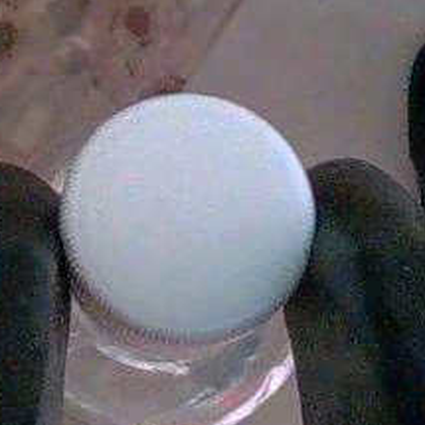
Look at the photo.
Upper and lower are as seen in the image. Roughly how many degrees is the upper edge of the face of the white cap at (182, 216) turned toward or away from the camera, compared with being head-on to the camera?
away from the camera by 10°
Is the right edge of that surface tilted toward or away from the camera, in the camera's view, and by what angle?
away from the camera by 6°
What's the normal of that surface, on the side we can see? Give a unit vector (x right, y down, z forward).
x=0.14, y=-0.18, z=-0.97
